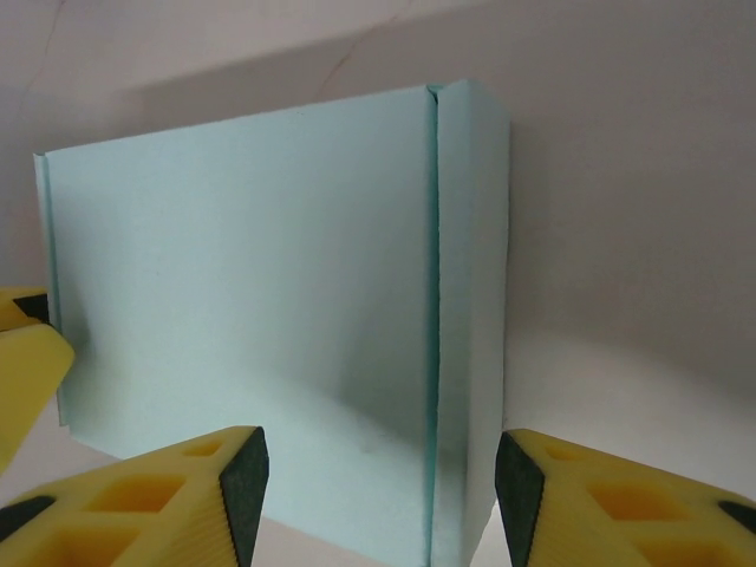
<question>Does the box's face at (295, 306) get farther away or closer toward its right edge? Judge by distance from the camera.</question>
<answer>Closer.</answer>
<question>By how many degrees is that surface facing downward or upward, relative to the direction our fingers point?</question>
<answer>Upward by 18 deg.</answer>
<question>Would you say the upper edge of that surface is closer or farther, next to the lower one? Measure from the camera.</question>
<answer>Closer.</answer>
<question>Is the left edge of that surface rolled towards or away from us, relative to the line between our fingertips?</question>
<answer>Away from us.</answer>
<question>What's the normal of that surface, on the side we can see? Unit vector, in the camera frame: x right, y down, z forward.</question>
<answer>x=-0.49, y=0.13, z=-0.86</answer>
